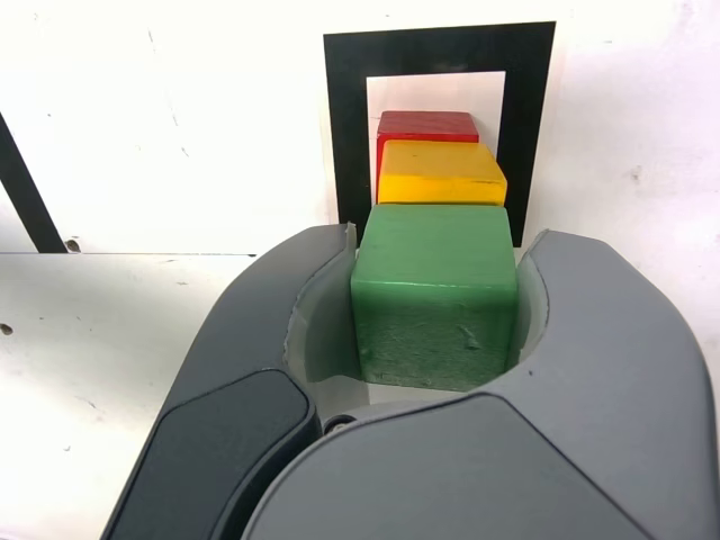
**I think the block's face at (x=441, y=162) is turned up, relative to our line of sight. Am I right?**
yes

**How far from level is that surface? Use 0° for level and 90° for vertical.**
89°

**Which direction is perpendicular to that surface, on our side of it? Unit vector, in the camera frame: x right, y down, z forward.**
(0.00, -0.83, -0.55)

